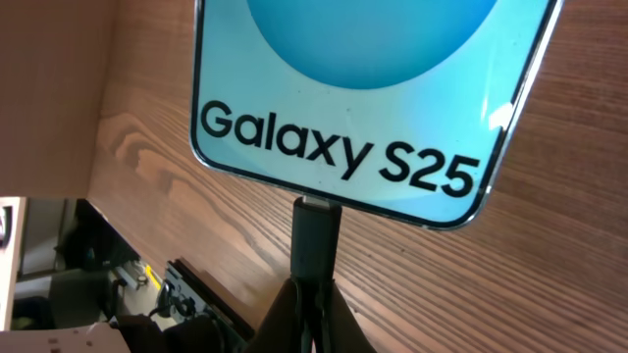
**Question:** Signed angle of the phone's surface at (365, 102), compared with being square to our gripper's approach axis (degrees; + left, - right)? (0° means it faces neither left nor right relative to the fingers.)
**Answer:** 15

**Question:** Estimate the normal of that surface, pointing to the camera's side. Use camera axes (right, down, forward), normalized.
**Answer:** (-0.25, 0.22, -0.94)

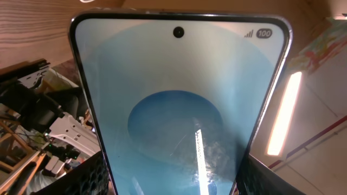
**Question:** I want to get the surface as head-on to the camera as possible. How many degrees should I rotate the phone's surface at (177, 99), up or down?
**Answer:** turn it 30 degrees up

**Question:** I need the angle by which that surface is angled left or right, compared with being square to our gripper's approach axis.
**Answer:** 2 degrees left

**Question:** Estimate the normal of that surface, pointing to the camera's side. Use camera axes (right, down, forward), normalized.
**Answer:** (-0.04, 0.49, -0.87)

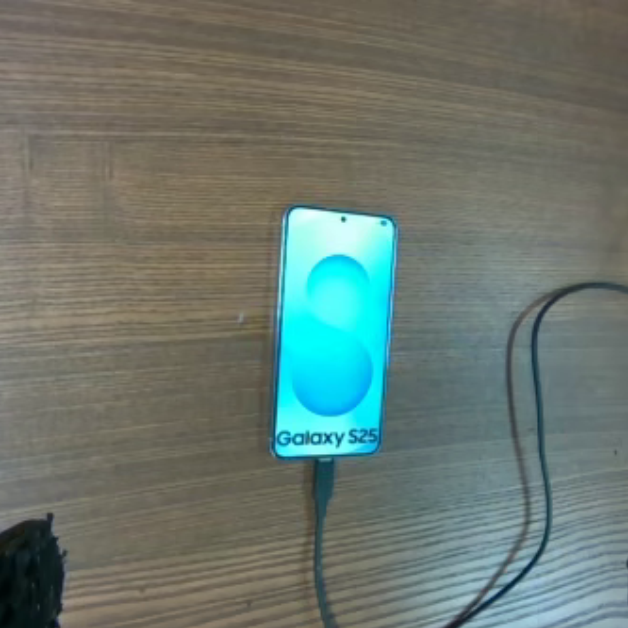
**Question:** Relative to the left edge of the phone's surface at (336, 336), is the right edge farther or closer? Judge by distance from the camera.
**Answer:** farther

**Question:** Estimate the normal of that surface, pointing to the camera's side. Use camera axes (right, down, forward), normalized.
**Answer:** (0.32, 0.06, -0.94)

